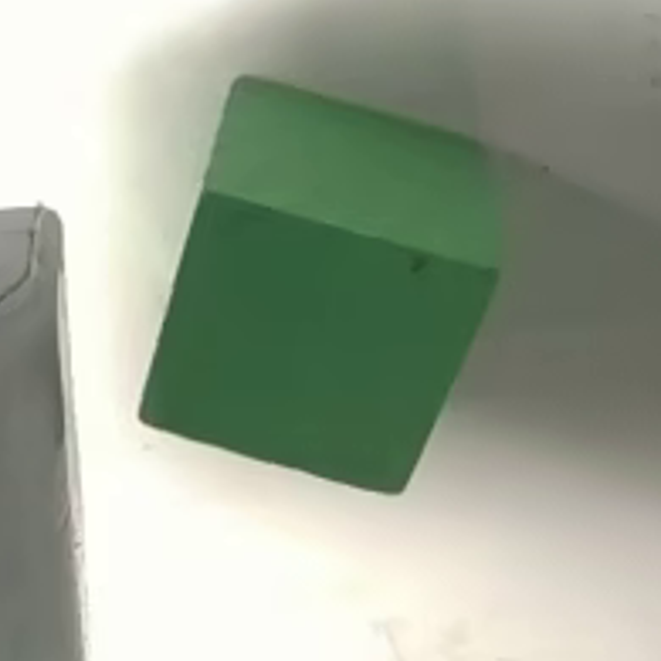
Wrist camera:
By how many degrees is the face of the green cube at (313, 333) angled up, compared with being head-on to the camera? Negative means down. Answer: -32
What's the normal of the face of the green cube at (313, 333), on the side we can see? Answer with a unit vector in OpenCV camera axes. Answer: x=-0.05, y=0.53, z=-0.85
